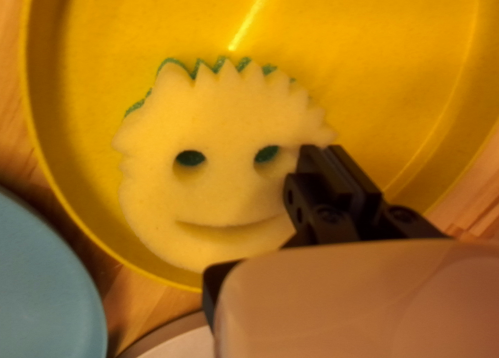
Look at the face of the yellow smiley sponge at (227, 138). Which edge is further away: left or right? the right edge
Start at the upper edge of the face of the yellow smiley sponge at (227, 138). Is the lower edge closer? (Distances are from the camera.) no
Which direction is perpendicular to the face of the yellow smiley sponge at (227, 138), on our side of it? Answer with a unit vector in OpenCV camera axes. (0.28, 0.41, -0.87)
